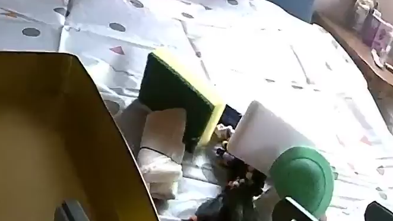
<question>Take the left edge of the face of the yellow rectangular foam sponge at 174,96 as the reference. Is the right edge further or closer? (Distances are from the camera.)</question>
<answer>closer</answer>
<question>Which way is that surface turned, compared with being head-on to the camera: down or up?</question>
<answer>down</answer>
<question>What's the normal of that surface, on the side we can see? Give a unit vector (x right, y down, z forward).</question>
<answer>[-0.60, 0.27, -0.75]</answer>
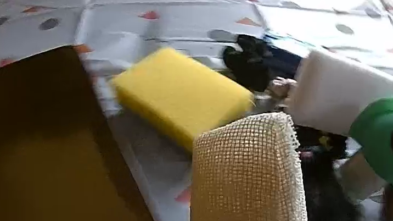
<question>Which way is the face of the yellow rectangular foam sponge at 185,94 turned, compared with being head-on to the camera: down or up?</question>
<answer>up</answer>
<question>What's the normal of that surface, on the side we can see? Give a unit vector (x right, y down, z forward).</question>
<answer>[0.12, -0.71, -0.69]</answer>
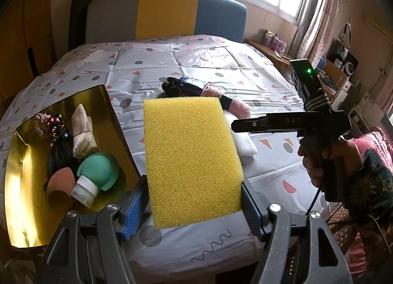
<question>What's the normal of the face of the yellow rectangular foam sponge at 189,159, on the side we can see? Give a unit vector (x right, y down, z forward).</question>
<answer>[0.15, -0.43, -0.89]</answer>
